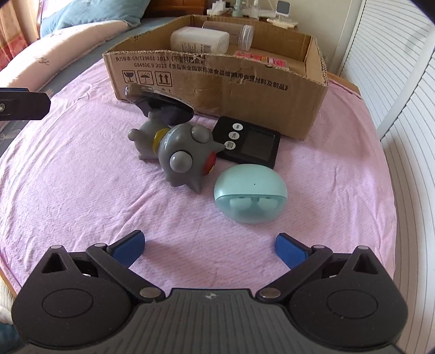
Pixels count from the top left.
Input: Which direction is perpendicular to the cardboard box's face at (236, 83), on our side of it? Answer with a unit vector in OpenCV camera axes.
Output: (-0.32, 0.77, -0.55)
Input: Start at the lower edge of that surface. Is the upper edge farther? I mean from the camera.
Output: no
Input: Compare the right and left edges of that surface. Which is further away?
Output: left
